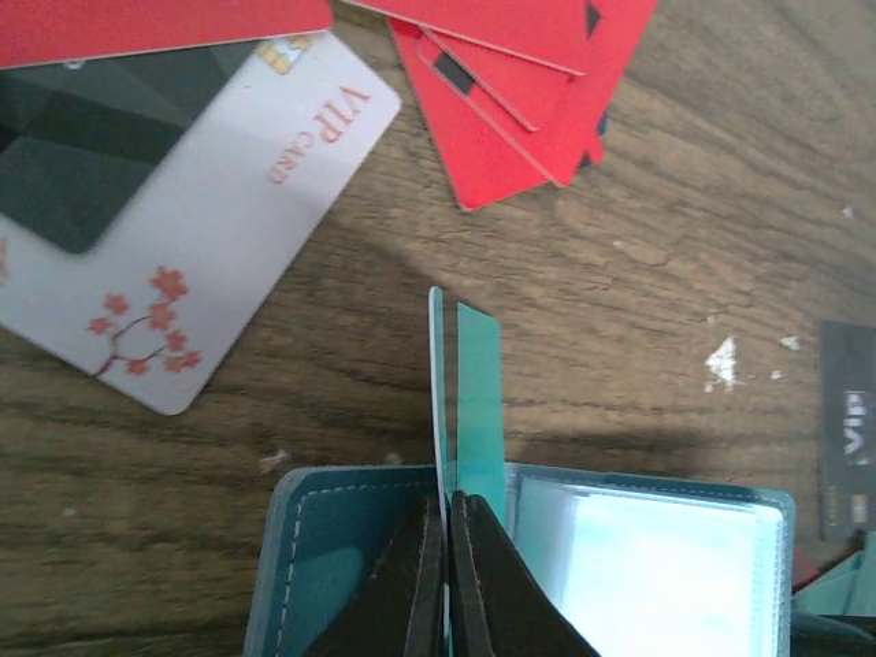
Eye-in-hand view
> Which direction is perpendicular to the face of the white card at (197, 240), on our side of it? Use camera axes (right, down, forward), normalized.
x=0.48, y=-0.06, z=-0.87
